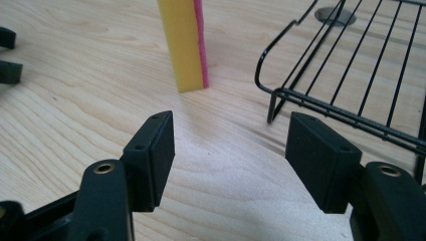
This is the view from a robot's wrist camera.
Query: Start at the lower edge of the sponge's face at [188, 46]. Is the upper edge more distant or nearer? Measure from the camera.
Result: Nearer
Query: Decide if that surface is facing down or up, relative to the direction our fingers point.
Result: Down
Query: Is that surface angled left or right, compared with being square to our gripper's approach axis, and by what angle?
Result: Right by 12 degrees
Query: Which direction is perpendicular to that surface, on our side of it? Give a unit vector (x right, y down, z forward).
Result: (0.17, 0.80, -0.58)
